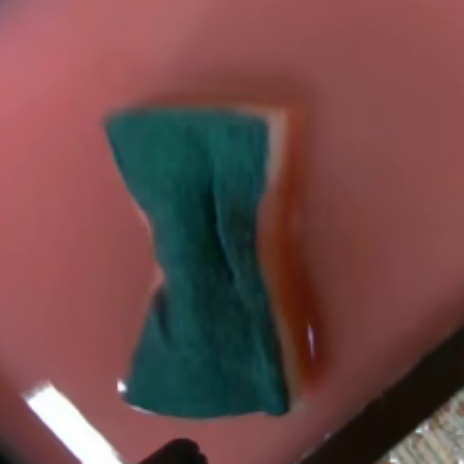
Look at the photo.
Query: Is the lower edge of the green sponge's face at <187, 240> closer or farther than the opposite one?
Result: farther
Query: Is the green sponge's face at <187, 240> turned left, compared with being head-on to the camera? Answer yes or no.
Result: yes
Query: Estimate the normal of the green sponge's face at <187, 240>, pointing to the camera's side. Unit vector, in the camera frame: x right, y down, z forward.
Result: (-0.27, 0.13, -0.95)
